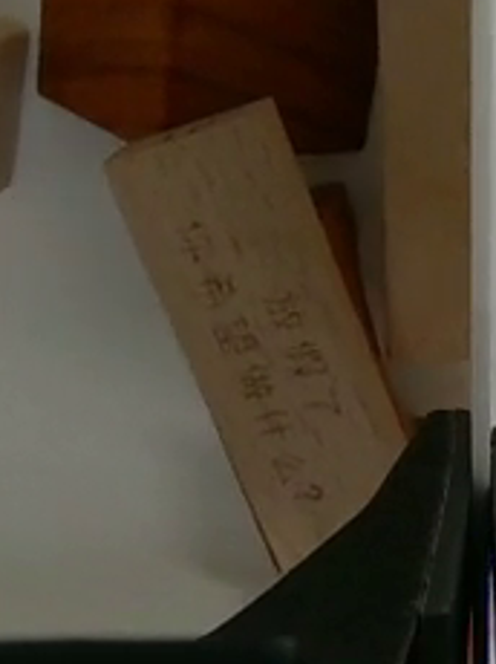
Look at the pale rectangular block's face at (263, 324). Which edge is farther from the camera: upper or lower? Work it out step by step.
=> Normal (right, down, forward): (-0.07, 0.19, -0.98)
Result: Lower
